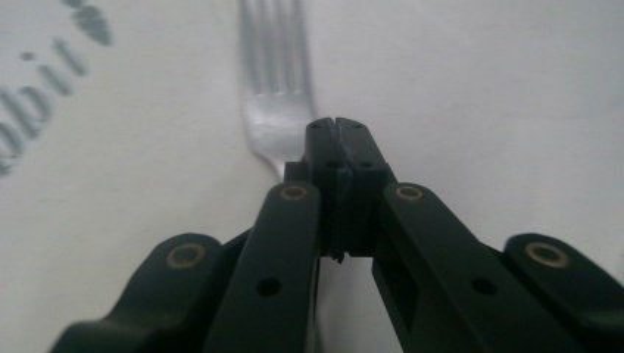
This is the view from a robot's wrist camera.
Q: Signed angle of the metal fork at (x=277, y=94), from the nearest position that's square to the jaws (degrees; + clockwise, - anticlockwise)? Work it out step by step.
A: Ends: upper (x=272, y=0); lower (x=282, y=177)
Axis, lower to upper (right, down, forward): (-0.06, -1.00, 0.06)
Fingers: (0.00, -0.30, 0.95)
Result: -4
